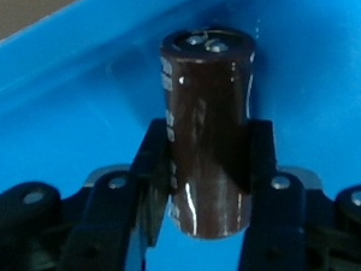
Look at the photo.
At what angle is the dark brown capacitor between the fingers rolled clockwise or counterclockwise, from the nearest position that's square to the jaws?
1 deg counterclockwise.
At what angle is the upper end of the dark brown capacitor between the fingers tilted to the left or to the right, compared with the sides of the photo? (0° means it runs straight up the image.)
3 deg to the left.
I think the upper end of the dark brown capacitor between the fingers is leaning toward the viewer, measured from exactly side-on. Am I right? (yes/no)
Yes.
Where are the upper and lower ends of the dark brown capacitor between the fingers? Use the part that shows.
205,28 and 215,239
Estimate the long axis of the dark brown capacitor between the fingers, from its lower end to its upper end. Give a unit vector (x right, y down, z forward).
(-0.07, -0.87, -0.48)
